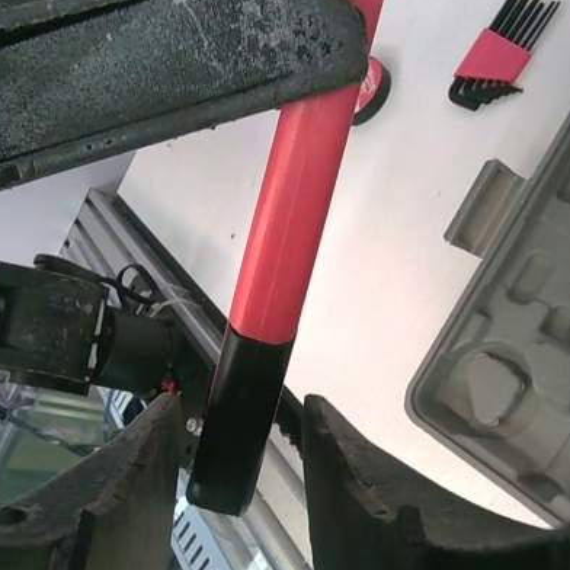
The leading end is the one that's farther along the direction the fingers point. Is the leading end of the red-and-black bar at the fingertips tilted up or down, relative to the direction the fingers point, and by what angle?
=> 62 degrees up
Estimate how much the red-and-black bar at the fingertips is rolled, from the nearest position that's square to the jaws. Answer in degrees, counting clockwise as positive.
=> 14
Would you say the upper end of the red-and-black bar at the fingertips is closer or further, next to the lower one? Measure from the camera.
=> Closer
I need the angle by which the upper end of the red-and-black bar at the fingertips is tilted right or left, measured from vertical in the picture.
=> 14 degrees right
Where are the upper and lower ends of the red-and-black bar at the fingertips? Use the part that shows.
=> (x=324, y=76) and (x=214, y=510)
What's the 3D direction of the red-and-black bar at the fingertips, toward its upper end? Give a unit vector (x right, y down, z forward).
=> x=0.24, y=-0.93, z=-0.28
